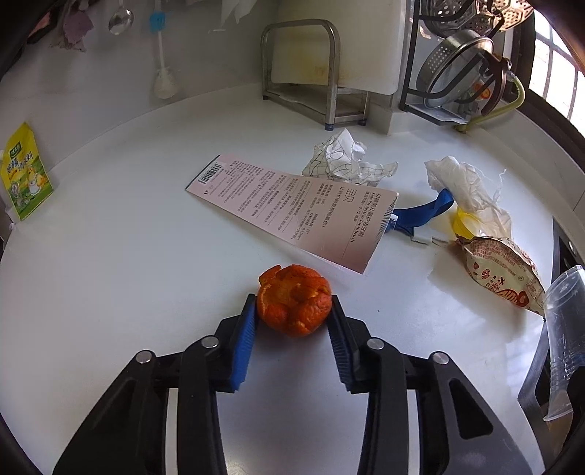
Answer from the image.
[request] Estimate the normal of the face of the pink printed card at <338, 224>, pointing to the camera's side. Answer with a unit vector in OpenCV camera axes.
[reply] [-0.55, -0.37, -0.75]
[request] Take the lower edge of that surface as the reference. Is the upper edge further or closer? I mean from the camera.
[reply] further
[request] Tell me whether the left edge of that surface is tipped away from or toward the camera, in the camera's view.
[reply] away
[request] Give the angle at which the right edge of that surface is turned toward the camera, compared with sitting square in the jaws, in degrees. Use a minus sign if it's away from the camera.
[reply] 34
